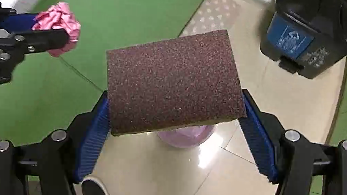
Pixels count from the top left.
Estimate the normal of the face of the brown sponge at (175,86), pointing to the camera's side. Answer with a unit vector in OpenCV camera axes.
x=-0.09, y=-0.15, z=-0.98
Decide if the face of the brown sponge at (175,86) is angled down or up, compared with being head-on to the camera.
up
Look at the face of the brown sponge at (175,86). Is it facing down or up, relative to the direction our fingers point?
up
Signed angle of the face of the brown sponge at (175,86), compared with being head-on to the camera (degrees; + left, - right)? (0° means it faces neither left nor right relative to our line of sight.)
5
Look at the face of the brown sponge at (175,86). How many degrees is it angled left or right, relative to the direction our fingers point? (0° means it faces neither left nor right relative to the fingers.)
left by 7°
